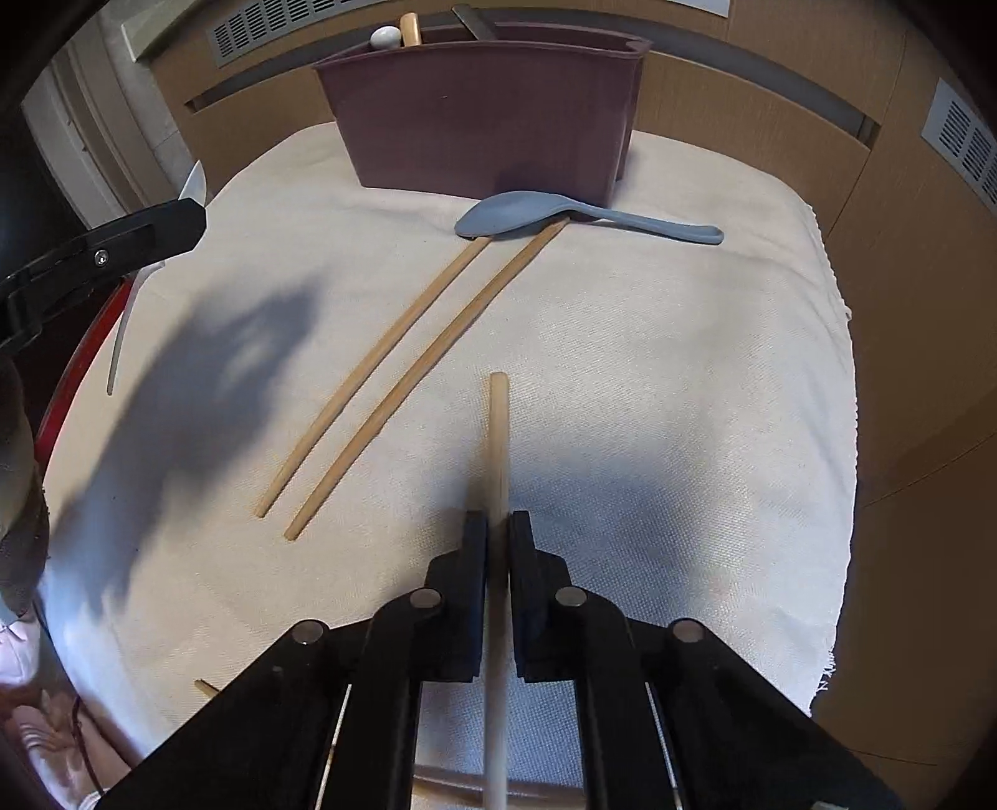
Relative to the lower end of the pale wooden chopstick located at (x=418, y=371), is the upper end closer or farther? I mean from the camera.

farther

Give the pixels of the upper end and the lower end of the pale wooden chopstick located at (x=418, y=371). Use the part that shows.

(x=565, y=217) and (x=287, y=539)

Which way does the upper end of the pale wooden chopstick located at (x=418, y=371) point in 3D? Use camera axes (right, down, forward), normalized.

(0.58, -0.75, 0.32)

